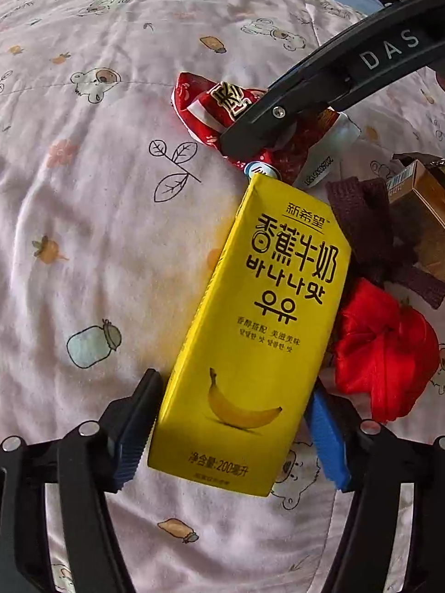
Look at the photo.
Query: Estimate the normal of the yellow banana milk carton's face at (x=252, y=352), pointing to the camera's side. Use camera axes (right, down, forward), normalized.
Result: x=0.12, y=-0.19, z=-0.97
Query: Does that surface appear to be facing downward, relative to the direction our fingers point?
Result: no
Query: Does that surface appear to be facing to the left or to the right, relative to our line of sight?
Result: to the right
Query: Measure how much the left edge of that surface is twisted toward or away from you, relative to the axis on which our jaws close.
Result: toward me by 7°
